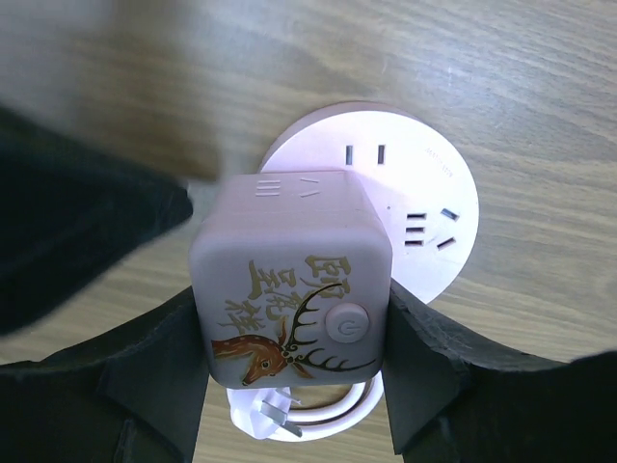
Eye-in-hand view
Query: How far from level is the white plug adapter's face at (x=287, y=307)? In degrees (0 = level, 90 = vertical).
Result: 4 degrees
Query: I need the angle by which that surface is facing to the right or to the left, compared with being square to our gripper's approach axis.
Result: 3 degrees right
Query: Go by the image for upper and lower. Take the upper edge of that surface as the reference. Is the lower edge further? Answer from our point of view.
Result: Yes
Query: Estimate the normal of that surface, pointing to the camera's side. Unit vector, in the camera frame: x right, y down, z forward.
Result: [0.04, 0.37, -0.93]
